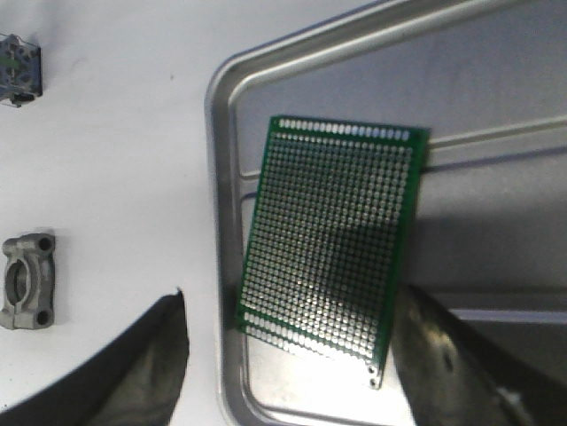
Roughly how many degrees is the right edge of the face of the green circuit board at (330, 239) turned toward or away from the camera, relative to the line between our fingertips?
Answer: 32 degrees toward.
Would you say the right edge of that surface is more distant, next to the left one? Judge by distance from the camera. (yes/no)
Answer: No.
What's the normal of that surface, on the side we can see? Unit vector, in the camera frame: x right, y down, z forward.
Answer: (-0.54, -0.04, -0.84)
